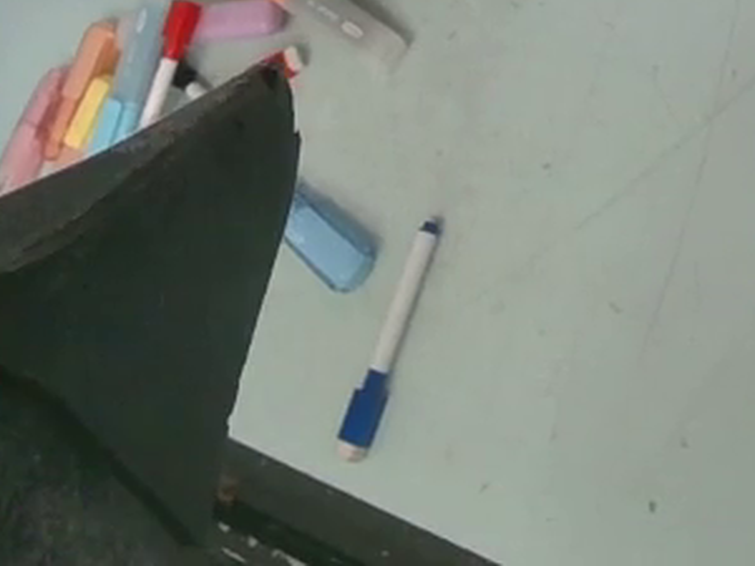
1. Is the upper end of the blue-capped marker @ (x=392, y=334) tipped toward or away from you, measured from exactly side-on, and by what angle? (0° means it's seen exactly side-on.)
0 degrees
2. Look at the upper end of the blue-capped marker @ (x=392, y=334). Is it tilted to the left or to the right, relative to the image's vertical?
right
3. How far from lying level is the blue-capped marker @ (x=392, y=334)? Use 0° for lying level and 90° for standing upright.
3 degrees
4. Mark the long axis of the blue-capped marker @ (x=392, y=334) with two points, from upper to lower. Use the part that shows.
(x=432, y=217) and (x=348, y=460)
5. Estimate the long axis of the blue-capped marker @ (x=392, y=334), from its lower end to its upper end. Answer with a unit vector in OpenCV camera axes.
(0.32, -0.95, 0.03)
